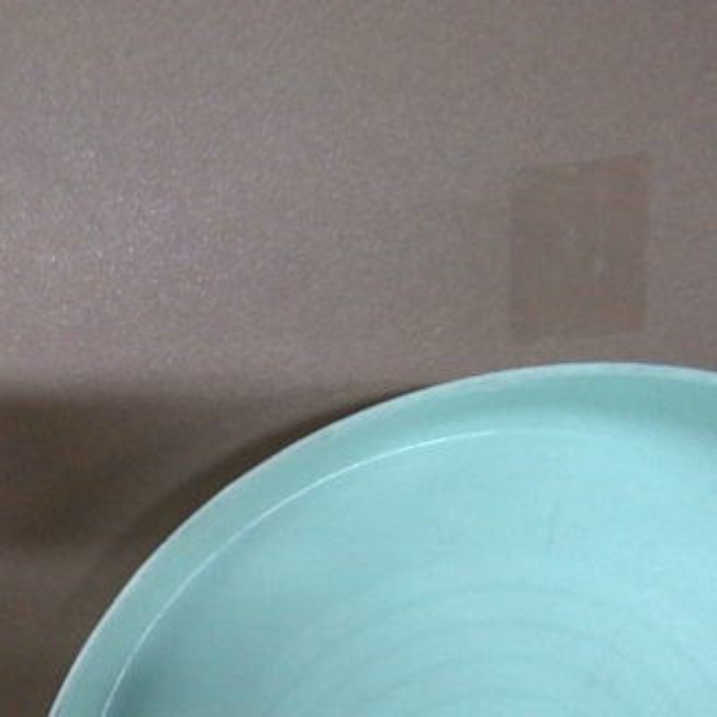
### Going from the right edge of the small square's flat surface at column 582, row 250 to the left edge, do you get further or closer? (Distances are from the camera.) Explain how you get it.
Normal (right, down, forward): (0.33, 0.04, -0.94)
Result: Closer

